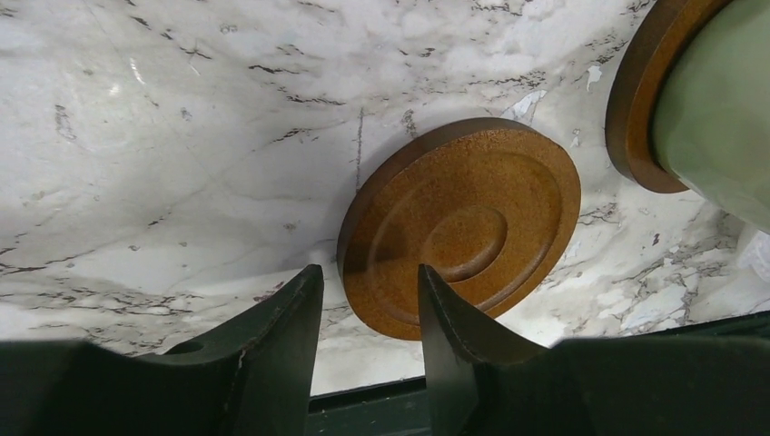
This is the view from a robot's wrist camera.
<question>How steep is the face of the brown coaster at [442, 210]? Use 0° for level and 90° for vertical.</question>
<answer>1°</answer>
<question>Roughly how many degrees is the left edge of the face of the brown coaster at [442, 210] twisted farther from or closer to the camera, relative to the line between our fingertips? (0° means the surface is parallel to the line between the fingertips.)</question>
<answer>Closer by 18°</answer>
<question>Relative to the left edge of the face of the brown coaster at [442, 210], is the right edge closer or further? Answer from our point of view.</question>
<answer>Further</answer>
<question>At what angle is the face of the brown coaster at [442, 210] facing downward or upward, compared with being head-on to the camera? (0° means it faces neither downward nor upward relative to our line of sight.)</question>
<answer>Down by 35°</answer>
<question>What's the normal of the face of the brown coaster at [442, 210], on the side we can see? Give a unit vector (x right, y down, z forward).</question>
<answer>[0.31, 0.54, -0.79]</answer>
